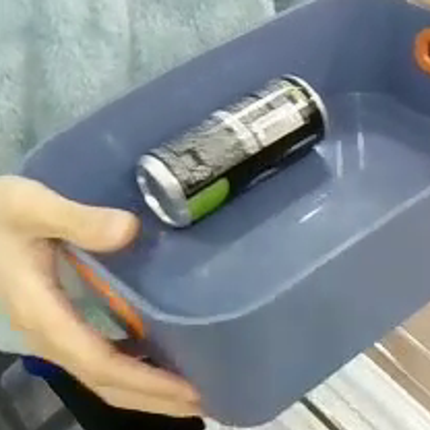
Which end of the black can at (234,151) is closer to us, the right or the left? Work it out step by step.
Ends: left (149,207); right (320,98)
Axis, right to left (right, down, forward): x=-0.79, y=0.55, z=-0.28
Result: The left end.
